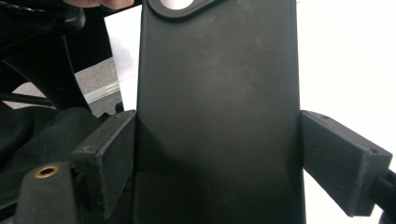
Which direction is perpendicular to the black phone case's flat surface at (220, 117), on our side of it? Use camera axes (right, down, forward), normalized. [-0.04, -0.10, -0.99]
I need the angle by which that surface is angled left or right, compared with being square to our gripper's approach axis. 3° left.
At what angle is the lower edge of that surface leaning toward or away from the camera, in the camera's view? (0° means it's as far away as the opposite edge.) 4° toward the camera.
